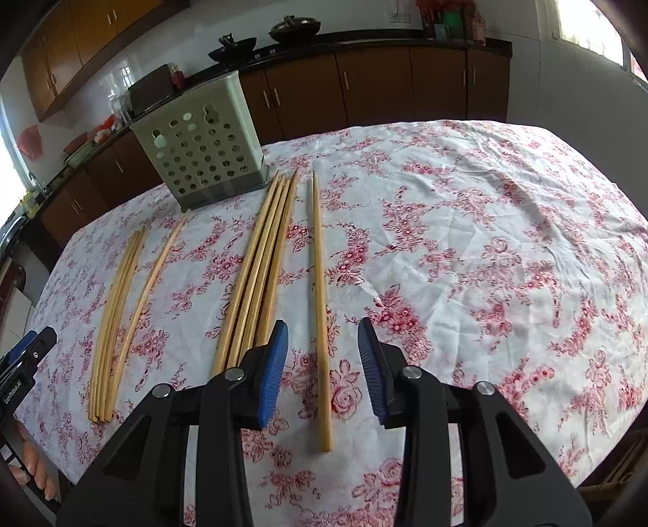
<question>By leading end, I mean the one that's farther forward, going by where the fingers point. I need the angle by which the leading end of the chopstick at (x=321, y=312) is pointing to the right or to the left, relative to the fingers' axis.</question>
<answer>3° to the left.</answer>
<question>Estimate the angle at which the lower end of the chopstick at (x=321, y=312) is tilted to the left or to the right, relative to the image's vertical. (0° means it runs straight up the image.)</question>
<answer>2° to the right.</answer>
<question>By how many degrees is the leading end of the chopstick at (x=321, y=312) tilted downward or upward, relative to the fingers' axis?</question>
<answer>36° upward.</answer>
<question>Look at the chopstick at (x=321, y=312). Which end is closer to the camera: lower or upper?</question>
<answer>The lower end.</answer>
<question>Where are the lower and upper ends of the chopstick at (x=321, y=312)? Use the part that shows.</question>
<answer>(x=327, y=451) and (x=315, y=172)</answer>
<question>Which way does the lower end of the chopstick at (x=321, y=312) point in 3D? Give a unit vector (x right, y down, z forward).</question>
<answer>[0.04, 0.78, -0.63]</answer>
